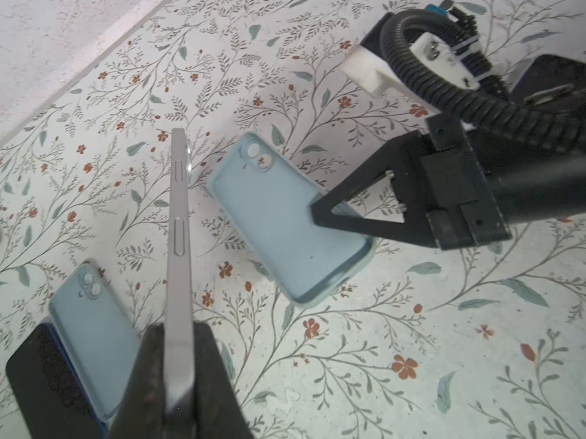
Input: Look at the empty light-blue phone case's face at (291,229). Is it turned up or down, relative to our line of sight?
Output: up
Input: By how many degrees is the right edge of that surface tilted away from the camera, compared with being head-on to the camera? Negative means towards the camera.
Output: 5
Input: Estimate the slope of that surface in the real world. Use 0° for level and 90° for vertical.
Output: 10 degrees
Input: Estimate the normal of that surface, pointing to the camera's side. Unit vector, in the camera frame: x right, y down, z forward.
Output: (0.08, -0.47, -0.88)
